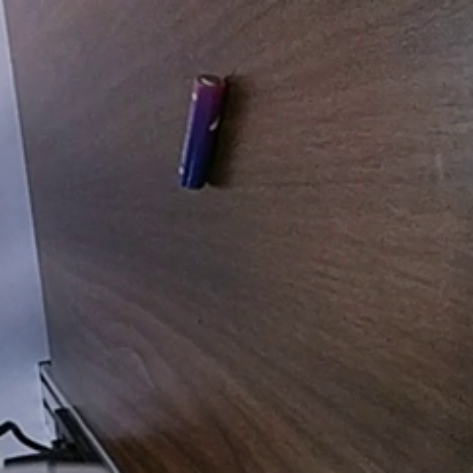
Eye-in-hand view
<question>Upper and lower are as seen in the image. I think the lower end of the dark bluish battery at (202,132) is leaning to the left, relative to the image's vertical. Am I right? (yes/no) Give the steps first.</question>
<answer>Ends: lower (191,190); upper (212,74)
Result: yes</answer>
